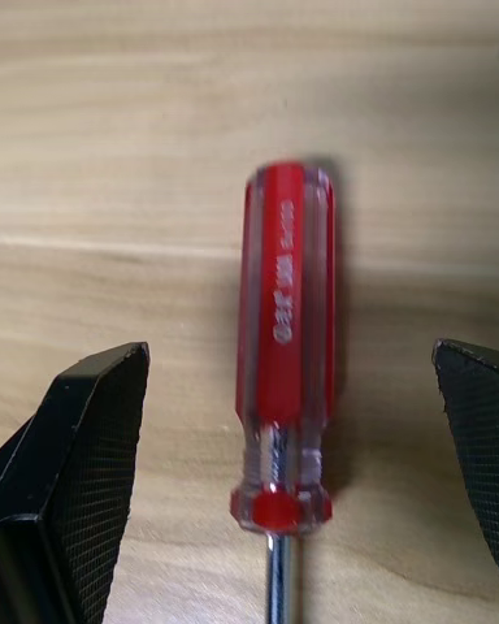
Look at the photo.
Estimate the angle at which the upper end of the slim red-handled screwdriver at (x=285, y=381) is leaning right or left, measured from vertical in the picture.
right by 2 degrees
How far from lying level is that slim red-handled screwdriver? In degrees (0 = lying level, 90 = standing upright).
4 degrees
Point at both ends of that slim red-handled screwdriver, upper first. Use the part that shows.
(x=291, y=163) and (x=278, y=623)
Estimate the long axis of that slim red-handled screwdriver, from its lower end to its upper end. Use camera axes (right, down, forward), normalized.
x=0.04, y=-0.98, z=0.21
